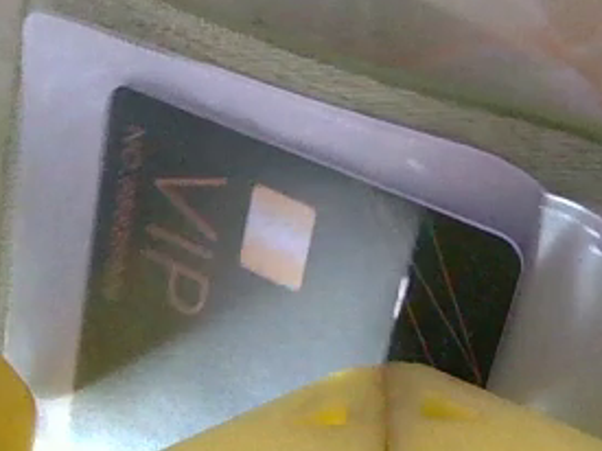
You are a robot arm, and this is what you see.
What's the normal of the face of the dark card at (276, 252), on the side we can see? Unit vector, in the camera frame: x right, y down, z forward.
x=-0.51, y=0.32, z=-0.80
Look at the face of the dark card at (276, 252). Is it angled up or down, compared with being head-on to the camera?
Down.
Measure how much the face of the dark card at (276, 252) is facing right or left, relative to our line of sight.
34° left.
